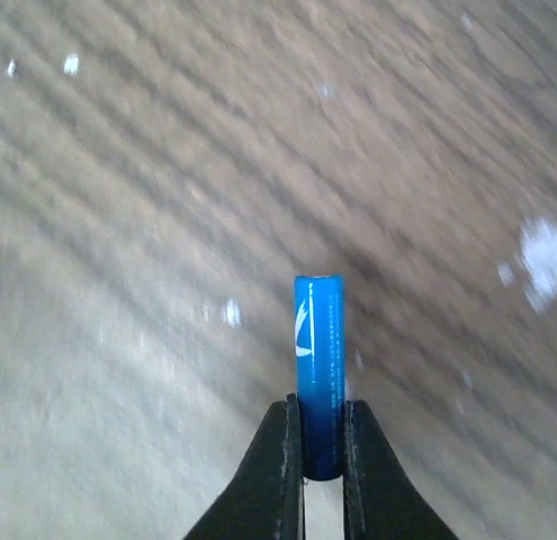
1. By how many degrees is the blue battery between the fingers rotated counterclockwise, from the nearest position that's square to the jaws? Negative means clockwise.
0
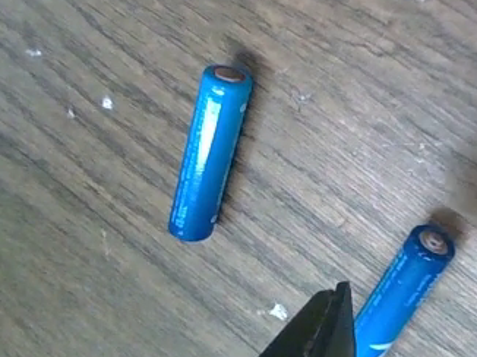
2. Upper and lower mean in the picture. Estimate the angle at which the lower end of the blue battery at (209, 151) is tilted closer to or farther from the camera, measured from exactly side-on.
farther by 31°
